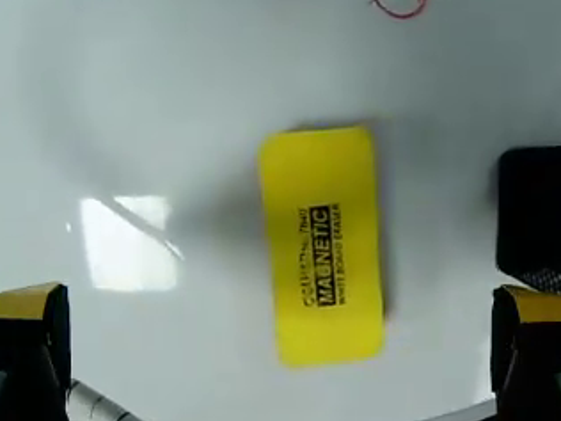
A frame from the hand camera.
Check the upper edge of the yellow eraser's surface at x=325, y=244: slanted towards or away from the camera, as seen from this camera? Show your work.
Normal (right, down, forward): (0.00, 0.11, -0.99)
Result: towards

